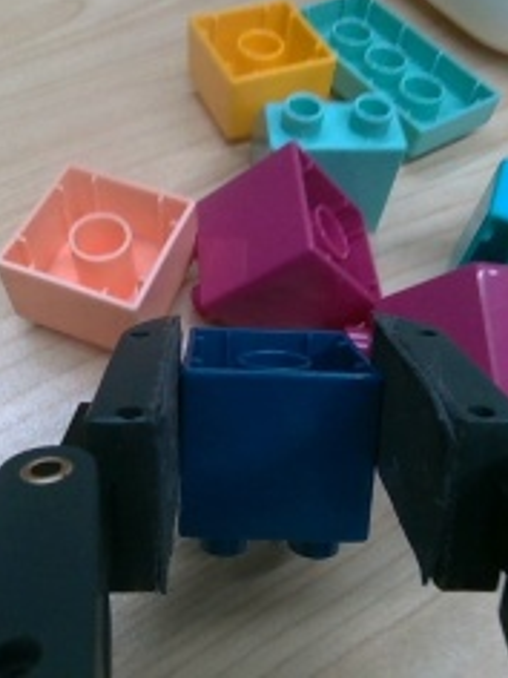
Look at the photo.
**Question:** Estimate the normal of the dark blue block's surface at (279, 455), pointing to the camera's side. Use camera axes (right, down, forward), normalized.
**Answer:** (0.03, 0.15, -0.99)

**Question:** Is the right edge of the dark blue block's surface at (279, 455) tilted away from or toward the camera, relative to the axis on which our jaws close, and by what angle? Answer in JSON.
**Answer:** {"direction": "toward", "degrees": 2}

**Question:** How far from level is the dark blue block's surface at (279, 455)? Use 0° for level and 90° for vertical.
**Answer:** 41 deg

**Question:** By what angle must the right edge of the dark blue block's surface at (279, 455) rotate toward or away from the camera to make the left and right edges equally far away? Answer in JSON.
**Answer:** {"turn": "toward", "degrees": 4}

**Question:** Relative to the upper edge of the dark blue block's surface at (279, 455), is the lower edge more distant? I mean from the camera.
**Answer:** Yes

